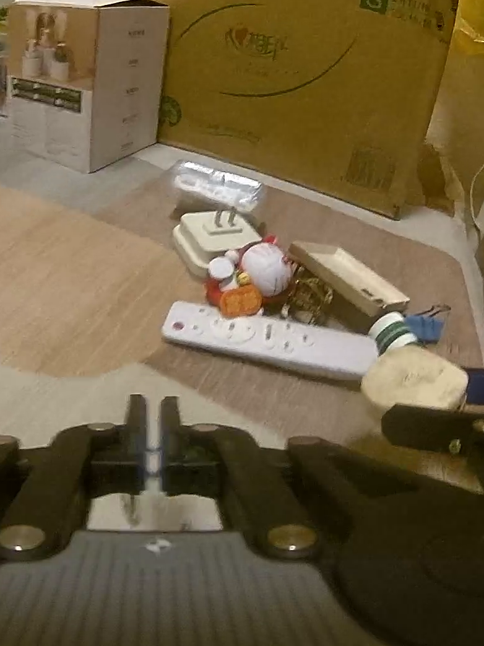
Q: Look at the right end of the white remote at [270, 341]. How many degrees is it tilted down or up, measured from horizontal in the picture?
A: Down by 12 deg.
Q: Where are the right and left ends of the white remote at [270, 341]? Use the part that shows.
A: [376, 363] and [164, 318]
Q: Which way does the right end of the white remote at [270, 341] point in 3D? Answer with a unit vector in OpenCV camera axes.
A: (0.98, 0.21, -0.02)
